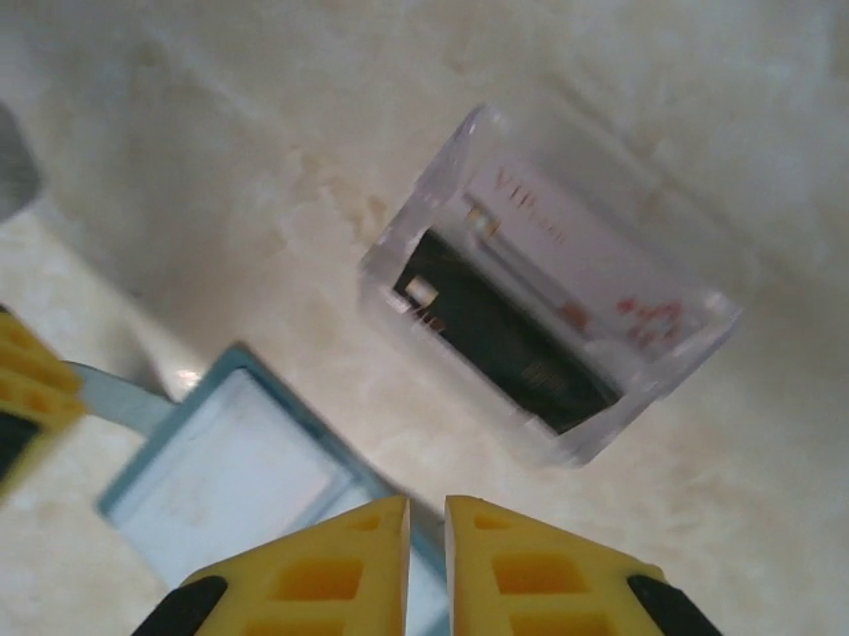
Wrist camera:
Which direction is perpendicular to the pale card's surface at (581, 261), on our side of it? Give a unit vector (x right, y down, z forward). x=-0.52, y=0.48, z=-0.71
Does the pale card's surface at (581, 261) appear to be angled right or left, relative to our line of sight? Left.
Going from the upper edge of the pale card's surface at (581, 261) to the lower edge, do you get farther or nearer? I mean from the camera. Farther.
